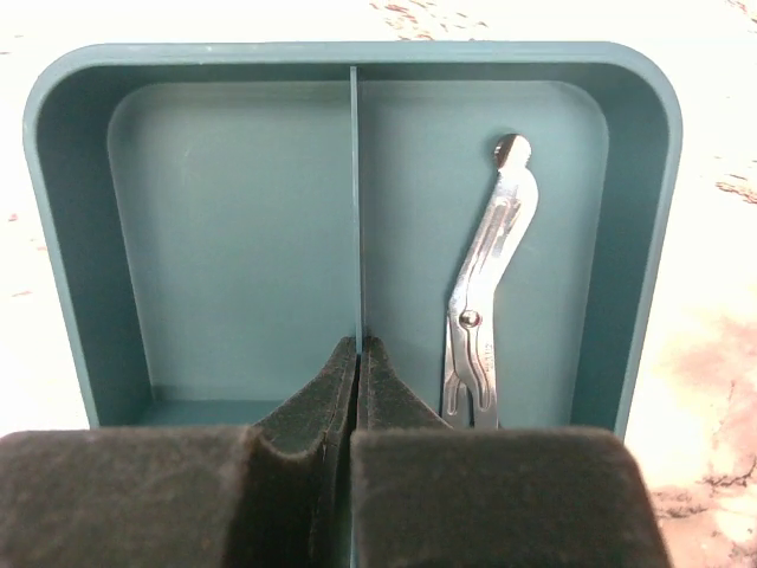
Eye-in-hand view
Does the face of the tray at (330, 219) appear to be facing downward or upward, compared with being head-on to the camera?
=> down
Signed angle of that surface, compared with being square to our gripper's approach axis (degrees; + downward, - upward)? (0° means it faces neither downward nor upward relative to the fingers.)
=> -31
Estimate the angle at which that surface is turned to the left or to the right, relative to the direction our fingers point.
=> 2 degrees right
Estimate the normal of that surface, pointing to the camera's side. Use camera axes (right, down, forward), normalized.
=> (0.02, 0.32, -0.95)
